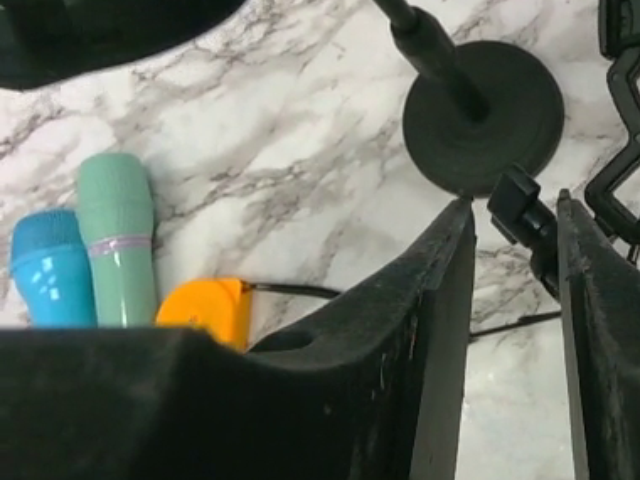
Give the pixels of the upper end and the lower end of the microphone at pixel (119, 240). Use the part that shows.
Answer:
(107, 153) and (131, 328)
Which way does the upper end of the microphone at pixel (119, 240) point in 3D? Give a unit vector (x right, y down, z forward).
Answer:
x=-0.22, y=-0.96, z=0.17
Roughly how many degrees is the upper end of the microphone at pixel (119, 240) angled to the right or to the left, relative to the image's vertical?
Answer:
To the left by 8 deg
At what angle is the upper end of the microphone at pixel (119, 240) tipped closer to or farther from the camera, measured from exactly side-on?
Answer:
Farther from the camera by 13 deg
